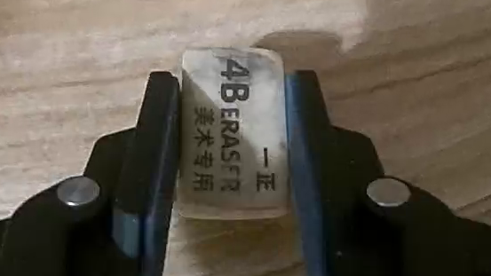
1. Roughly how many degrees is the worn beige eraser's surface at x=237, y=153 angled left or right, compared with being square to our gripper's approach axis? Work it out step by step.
Normal (right, down, forward): (0.04, -0.17, -0.98)
Fingers: (-0.03, -0.57, 0.82)
Result: 0°
